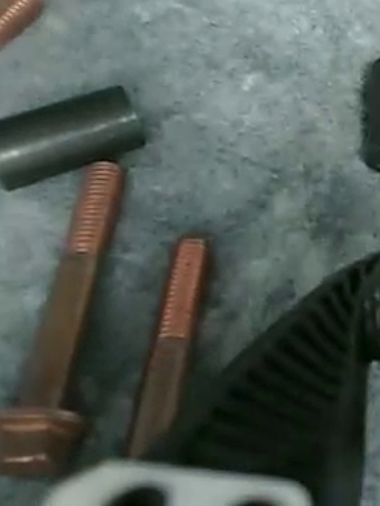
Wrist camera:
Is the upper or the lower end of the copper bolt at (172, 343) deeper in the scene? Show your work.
Ends: lower (145, 458); upper (196, 238)
Axis, upper to lower (right, down, forward): (-0.17, 0.88, -0.45)
Result: upper

